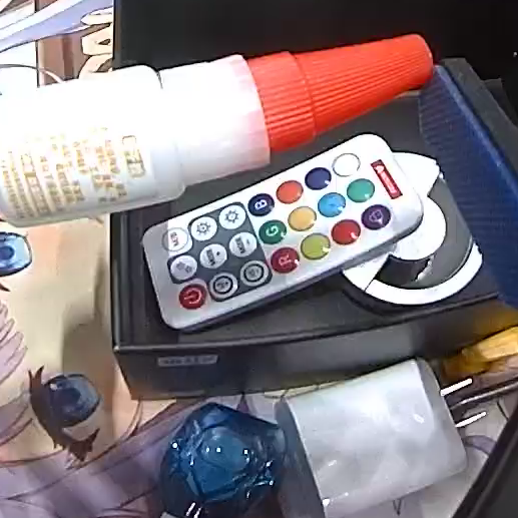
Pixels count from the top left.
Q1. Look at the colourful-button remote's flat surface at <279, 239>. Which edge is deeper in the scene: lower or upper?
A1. upper

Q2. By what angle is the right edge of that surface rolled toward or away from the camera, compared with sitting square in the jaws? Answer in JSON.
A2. {"direction": "toward", "degrees": 17}

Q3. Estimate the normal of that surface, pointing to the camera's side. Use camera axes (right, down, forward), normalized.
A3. x=-0.22, y=-0.33, z=-0.92

